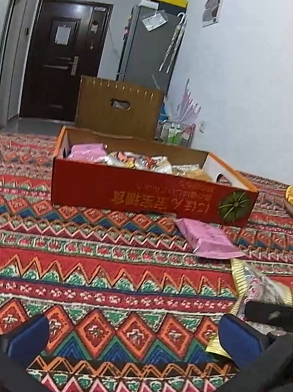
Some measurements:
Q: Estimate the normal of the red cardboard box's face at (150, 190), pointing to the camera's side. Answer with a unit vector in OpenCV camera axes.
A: (0.19, 0.44, -0.88)
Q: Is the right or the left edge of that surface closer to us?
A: the left edge
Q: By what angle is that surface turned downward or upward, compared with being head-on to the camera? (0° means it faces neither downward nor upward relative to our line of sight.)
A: 26° downward
